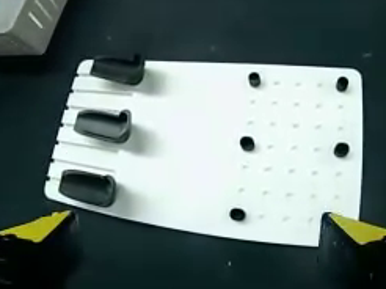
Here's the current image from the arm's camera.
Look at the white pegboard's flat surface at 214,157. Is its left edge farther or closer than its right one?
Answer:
Farther
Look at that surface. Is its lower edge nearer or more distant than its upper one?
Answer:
Nearer
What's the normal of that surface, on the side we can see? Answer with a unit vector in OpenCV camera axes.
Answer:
(-0.26, -0.26, -0.93)
